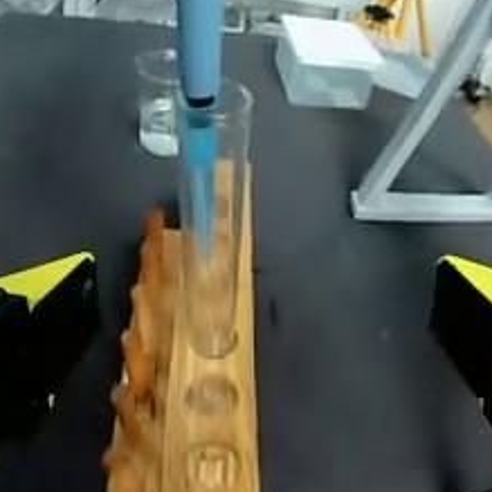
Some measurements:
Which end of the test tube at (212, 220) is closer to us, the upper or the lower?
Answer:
The upper end.
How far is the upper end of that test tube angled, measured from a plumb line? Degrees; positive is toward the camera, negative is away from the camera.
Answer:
1
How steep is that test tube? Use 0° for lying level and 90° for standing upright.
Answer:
87°.
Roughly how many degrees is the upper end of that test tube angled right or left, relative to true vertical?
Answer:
3° left.
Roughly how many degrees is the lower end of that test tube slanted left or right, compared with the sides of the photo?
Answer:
2° left.
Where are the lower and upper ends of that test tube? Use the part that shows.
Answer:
(209, 358) and (218, 81)
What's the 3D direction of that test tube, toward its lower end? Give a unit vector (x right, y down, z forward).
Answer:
[-0.07, 0.67, 0.74]
